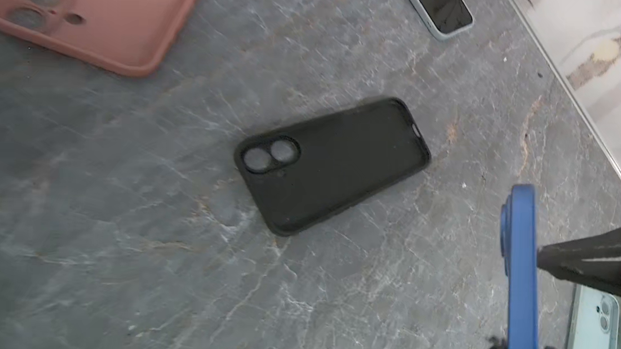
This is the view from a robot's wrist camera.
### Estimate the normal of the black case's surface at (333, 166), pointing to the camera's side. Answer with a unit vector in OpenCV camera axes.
[0.27, -0.28, -0.92]

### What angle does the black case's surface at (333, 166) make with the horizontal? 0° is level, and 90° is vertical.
2 degrees.

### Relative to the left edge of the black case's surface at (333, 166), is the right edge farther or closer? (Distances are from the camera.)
Farther.

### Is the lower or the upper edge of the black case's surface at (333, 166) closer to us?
Lower.

